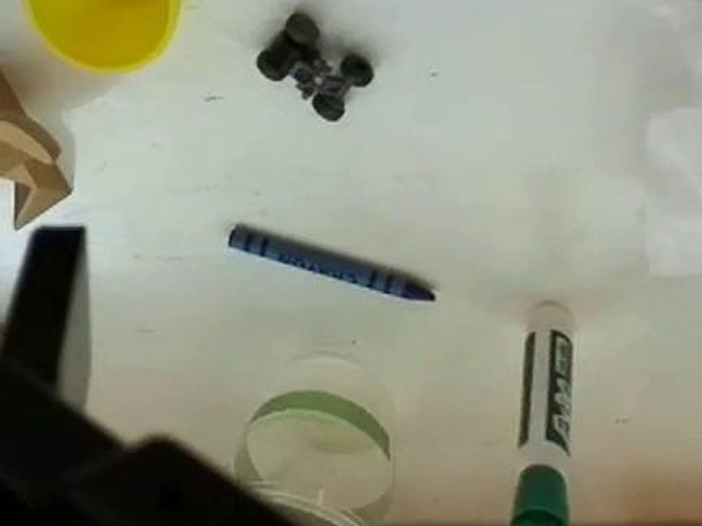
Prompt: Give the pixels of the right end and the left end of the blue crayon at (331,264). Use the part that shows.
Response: (436,295) and (229,234)

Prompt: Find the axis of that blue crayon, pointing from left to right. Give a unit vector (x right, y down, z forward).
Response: x=0.96, y=0.27, z=0.00

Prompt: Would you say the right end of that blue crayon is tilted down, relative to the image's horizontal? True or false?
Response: True.

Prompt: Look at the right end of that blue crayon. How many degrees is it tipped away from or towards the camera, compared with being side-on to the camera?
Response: Towards the camera by 1 degree.

